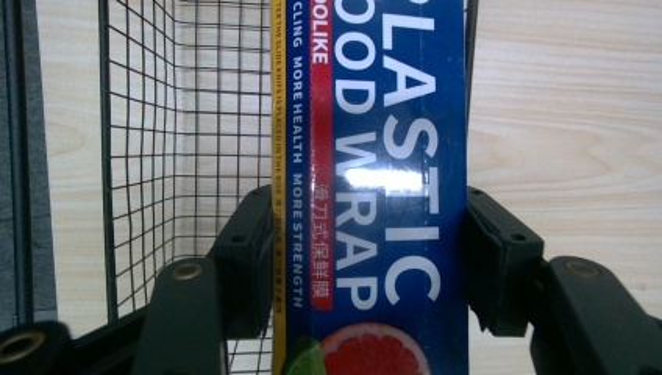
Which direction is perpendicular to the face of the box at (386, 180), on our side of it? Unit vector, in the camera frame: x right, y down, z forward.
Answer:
x=0.17, y=-0.03, z=-0.98
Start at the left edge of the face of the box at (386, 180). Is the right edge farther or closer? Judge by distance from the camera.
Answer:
farther
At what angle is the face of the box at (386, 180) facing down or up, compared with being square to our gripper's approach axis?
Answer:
20 degrees up
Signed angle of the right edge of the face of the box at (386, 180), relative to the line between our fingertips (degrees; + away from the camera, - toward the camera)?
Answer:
10
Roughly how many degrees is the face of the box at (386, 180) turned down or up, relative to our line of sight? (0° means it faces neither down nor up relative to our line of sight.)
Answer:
3 degrees up
